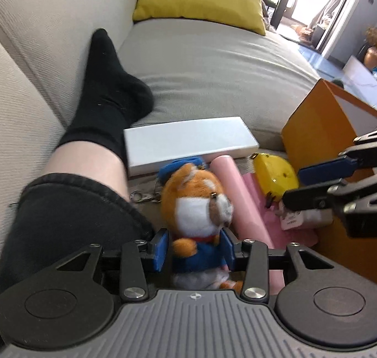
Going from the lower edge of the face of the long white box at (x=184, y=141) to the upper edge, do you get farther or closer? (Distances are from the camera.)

Farther.

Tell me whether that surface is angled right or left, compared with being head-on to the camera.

Right.

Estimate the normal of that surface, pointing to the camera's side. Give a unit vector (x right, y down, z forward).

(0.15, -0.52, -0.84)

